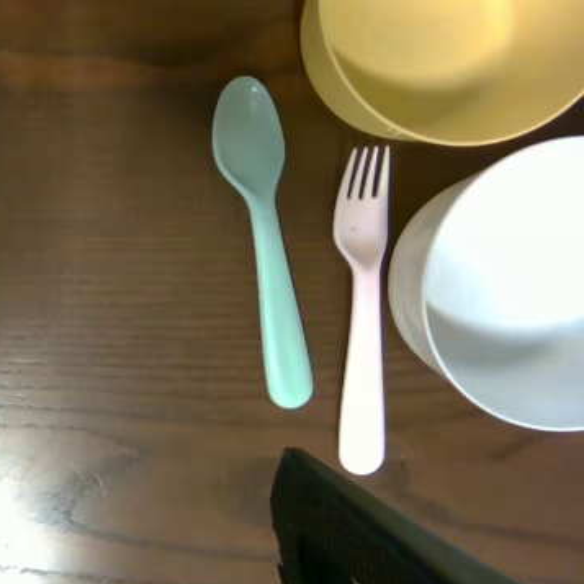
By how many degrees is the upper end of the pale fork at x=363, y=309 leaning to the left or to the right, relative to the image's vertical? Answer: 1 deg to the left.
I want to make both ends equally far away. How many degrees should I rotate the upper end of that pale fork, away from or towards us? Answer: Turn it 8 deg away from us.
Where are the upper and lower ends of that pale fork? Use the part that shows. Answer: x=360, y=146 and x=365, y=476
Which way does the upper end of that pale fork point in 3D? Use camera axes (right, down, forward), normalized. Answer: [-0.03, -0.99, -0.10]
